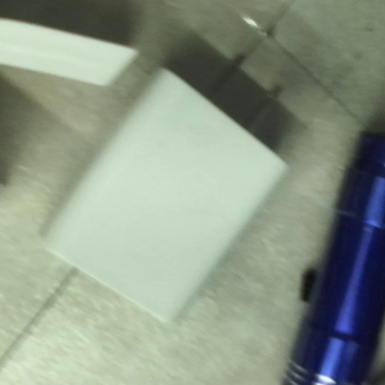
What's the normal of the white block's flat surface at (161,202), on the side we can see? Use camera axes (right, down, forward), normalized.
x=0.13, y=0.13, z=-0.98
